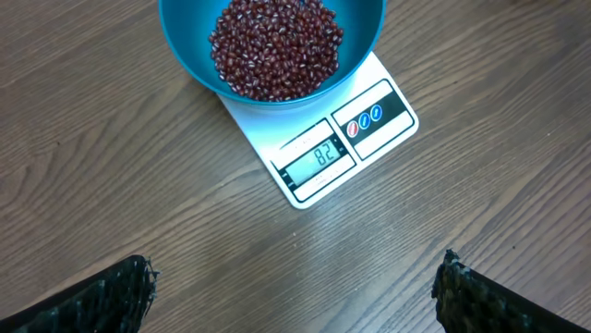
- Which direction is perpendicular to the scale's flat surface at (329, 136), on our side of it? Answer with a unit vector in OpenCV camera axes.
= (0.06, -0.04, -1.00)
